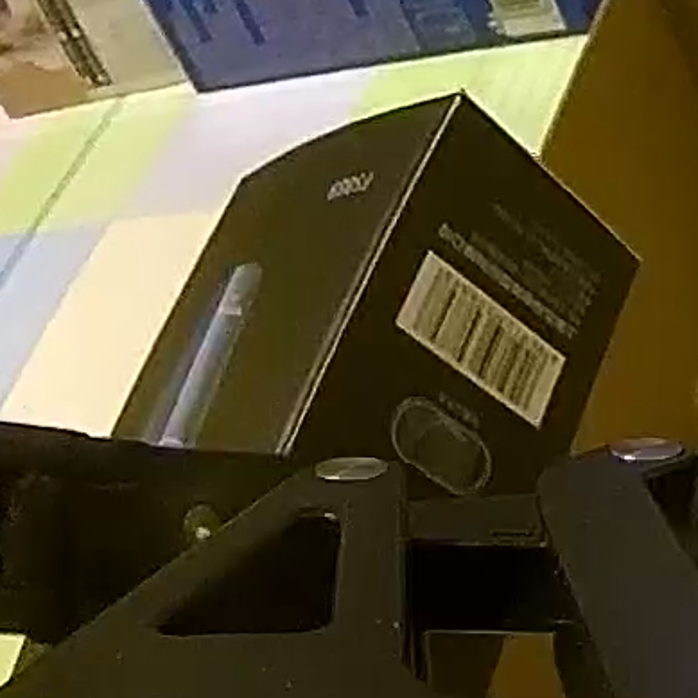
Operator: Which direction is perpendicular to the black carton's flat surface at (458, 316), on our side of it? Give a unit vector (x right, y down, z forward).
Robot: (0.45, -0.15, -0.88)
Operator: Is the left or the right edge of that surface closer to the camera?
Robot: left
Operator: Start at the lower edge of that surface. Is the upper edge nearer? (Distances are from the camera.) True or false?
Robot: false
